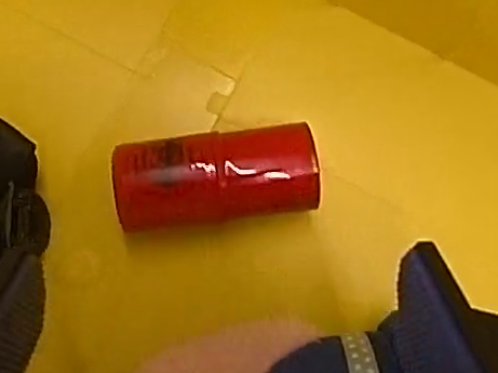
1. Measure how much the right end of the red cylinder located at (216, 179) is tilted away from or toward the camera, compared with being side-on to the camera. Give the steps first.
Ends: right (318, 163); left (113, 193)
Axis, left to right (right, down, forward): x=0.99, y=-0.15, z=0.07
Result: away from the camera by 1 degree
